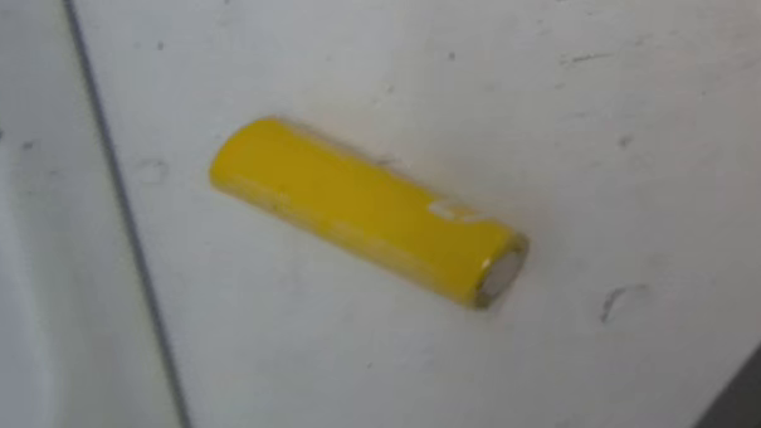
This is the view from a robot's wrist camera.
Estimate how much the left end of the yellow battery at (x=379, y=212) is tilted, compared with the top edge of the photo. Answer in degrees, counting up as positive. 27
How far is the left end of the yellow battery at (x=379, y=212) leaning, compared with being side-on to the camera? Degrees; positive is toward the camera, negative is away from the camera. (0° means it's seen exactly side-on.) -31
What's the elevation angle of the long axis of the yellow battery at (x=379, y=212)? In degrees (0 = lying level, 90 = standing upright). 0 degrees
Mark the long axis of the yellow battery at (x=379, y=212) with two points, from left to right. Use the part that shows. (x=231, y=136) and (x=512, y=281)
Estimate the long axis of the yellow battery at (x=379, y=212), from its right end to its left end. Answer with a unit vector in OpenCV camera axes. x=-0.72, y=-0.49, z=0.50
